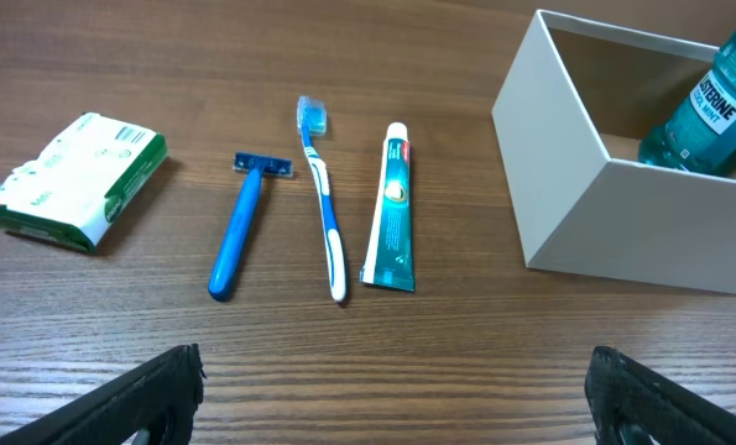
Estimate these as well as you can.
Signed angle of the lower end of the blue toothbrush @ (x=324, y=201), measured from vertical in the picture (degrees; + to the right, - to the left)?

11

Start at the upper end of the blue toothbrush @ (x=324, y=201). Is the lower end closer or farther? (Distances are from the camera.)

Closer.

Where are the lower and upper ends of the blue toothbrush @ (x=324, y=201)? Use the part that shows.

(x=344, y=302) and (x=303, y=96)

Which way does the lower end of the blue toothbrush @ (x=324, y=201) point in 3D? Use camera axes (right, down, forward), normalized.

[0.21, 0.77, -0.60]

